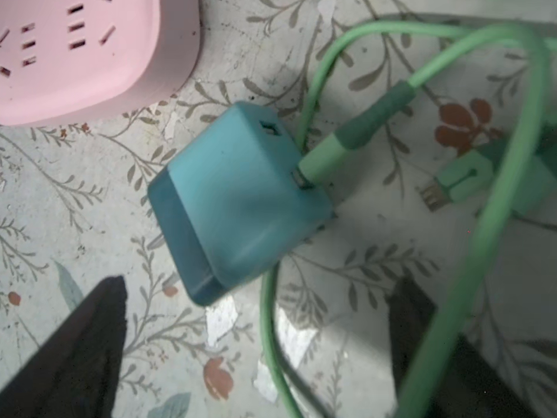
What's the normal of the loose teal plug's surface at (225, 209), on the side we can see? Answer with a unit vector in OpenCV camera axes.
[-0.39, 0.08, -0.92]

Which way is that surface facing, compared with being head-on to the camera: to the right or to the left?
to the left

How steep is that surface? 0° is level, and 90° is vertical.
6°

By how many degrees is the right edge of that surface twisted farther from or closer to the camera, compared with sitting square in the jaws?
closer to the camera by 26°

